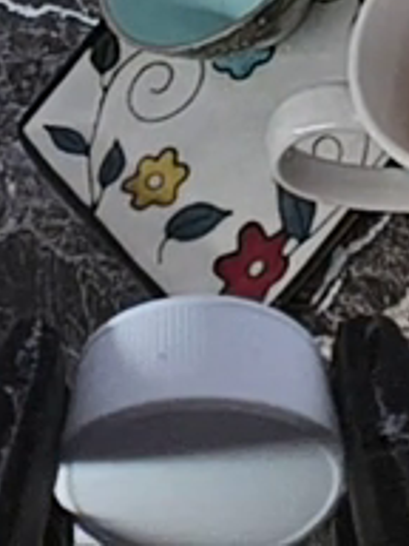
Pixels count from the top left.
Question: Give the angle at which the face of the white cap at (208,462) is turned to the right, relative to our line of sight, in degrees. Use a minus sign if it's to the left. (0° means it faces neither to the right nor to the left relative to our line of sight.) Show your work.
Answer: Normal (right, down, forward): x=-0.01, y=0.60, z=-0.80
Result: -1

